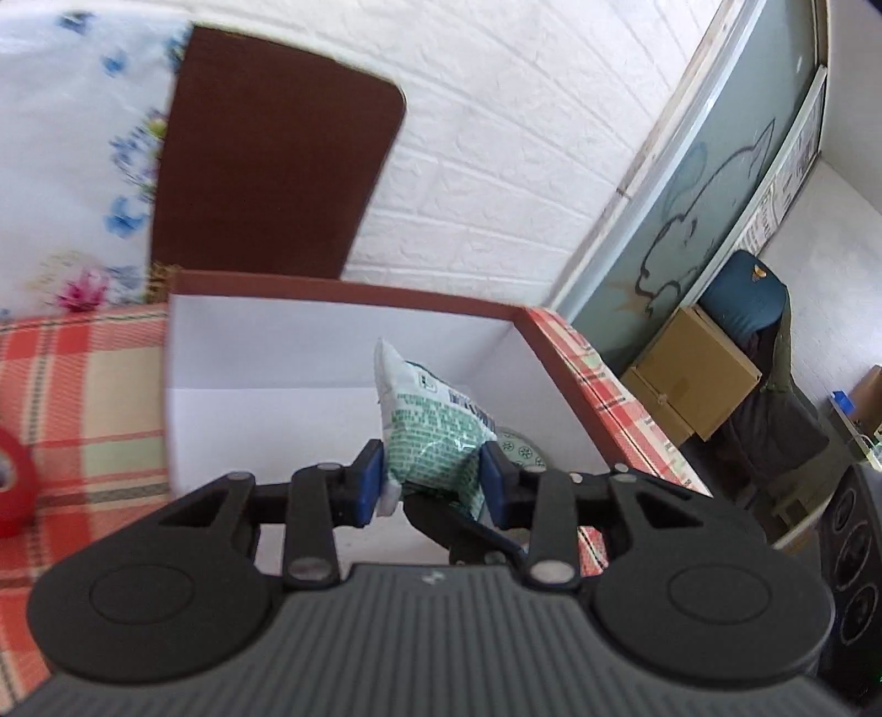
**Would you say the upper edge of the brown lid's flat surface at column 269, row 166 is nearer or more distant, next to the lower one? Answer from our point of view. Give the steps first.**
Normal (right, down, forward): (0.57, 0.65, -0.50)
Result: nearer

